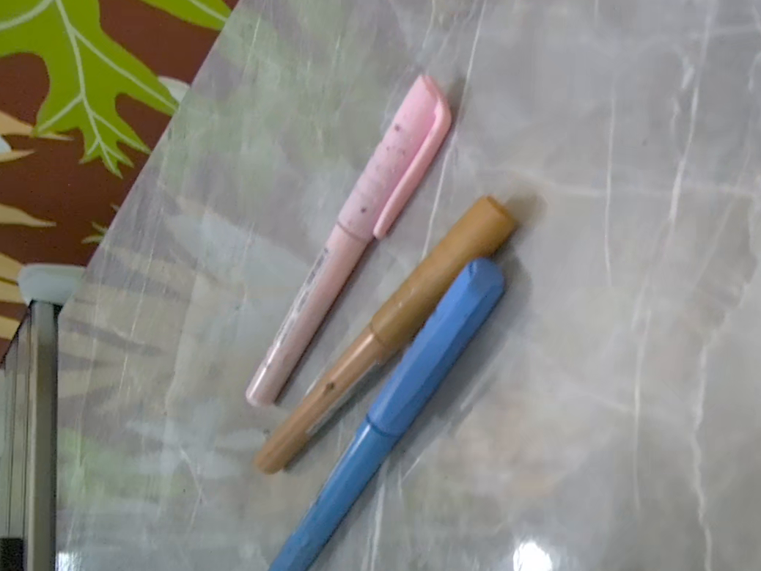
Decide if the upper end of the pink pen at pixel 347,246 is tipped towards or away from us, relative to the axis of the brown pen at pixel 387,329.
Away from us.
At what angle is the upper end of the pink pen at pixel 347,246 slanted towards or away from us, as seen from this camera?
20 deg towards us.
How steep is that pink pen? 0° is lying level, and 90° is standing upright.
1 deg.
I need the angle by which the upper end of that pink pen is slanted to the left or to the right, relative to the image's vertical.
31 deg to the right.
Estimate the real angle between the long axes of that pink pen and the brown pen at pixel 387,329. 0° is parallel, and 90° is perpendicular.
13 deg.
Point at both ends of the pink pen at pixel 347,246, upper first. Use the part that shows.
442,88 and 252,404
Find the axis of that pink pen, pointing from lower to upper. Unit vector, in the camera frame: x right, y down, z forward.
(0.52, -0.79, -0.33)
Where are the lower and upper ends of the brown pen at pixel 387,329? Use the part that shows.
259,469 and 501,203
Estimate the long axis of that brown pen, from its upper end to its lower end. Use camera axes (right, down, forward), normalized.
(-0.57, 0.65, 0.51)
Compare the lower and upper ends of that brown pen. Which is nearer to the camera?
The upper end.
